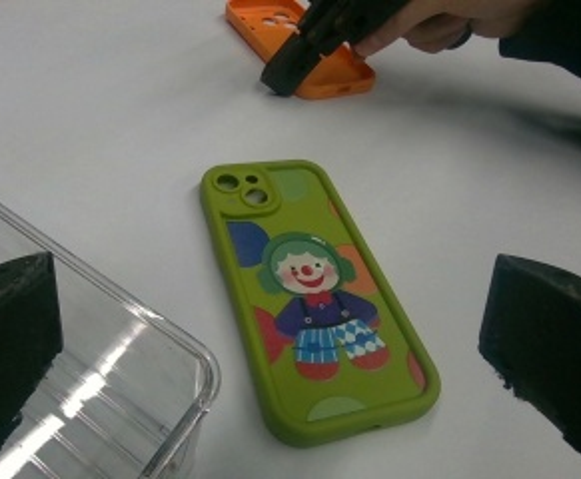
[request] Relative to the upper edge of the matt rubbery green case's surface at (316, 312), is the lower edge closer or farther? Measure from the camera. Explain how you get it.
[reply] Normal (right, down, forward): x=0.21, y=-0.65, z=-0.73
Result: closer
